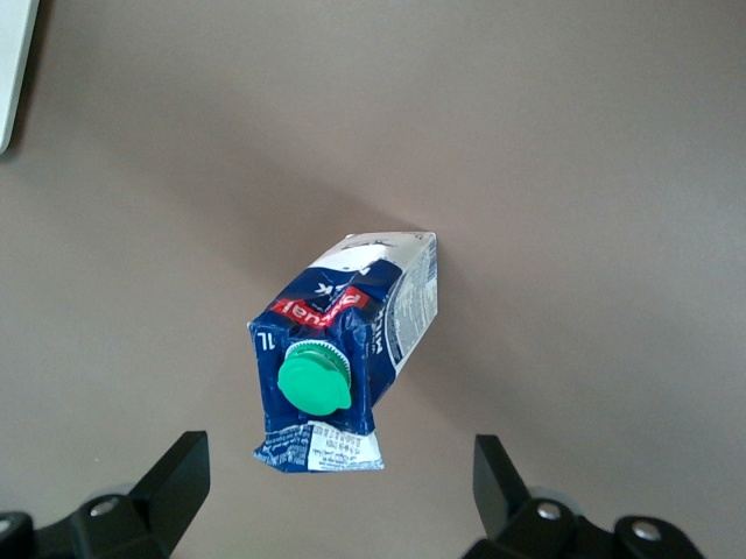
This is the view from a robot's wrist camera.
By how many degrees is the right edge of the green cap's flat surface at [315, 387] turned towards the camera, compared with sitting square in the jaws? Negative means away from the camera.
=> 21
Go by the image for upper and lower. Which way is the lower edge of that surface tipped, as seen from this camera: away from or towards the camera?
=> Away from the camera.
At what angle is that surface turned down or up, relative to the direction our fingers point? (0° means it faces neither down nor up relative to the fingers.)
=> 19° down.
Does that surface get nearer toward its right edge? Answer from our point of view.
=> Yes.
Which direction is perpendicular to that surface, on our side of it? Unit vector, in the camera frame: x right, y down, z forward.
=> [-0.34, 0.41, -0.85]
